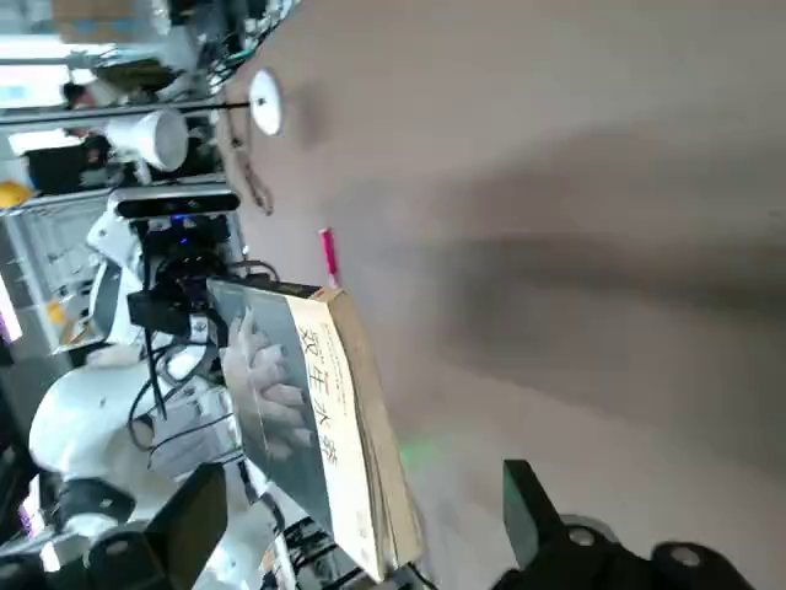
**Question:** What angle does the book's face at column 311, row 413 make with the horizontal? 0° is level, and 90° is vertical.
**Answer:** 7°.

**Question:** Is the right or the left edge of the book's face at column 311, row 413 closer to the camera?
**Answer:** The right edge.

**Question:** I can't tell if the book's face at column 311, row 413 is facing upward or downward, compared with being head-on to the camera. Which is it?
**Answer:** Downward.

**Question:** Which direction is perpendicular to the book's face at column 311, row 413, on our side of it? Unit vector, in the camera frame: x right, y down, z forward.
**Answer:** x=-0.80, y=0.17, z=-0.57

